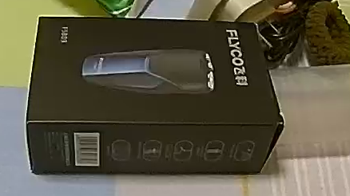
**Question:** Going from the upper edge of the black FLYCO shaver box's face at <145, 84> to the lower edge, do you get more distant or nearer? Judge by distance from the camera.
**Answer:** Nearer

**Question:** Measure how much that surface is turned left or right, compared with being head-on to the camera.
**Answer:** Right by 6 deg

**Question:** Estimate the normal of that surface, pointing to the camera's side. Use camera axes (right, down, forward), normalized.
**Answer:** [0.12, -0.60, -0.79]

